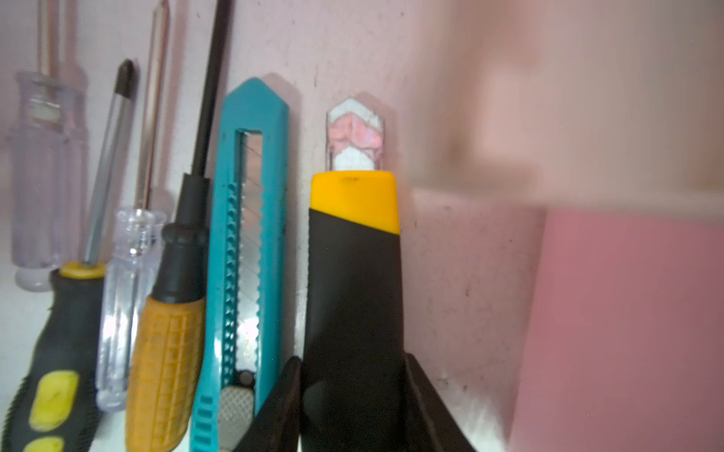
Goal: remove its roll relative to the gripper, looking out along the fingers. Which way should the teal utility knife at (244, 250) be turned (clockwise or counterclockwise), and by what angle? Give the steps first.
Ends: upper (255, 78); lower (231, 449)
Axis, lower to upper (right, down, forward): [0.09, -0.99, -0.05]
Fingers: [-0.06, -0.45, 0.89]
Result: Turn it 6° counterclockwise.
